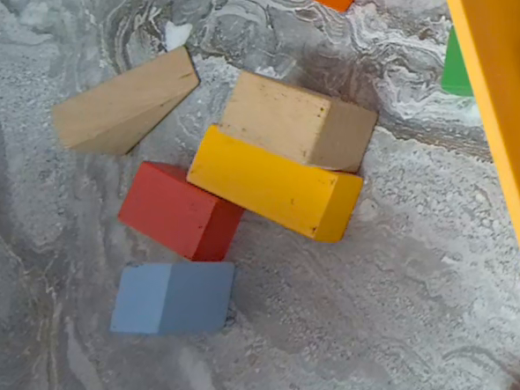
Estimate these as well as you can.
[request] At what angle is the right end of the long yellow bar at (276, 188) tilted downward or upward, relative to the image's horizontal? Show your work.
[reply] Ends: right (352, 217); left (190, 155)
Result: down by 21°
